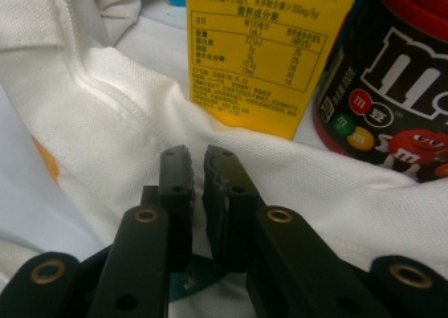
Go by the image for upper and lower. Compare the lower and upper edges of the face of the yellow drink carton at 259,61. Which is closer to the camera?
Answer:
Upper.
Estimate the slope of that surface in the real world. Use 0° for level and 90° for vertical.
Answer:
84 deg.
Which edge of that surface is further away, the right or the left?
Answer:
Left.
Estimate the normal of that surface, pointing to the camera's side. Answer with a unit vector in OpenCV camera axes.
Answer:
[-0.32, 0.72, -0.62]
